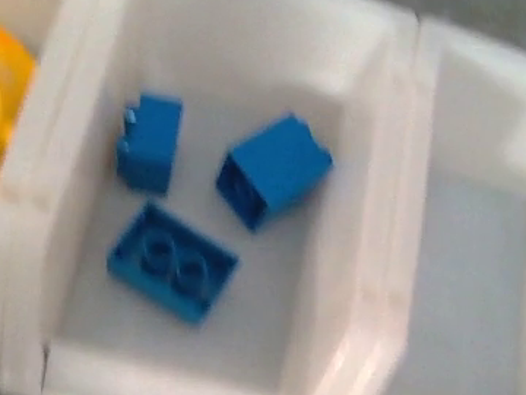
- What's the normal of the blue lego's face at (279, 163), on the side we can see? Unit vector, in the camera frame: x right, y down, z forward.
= (0.27, -0.42, -0.87)
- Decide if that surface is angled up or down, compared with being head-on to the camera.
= Up.
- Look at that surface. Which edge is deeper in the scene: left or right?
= Right.
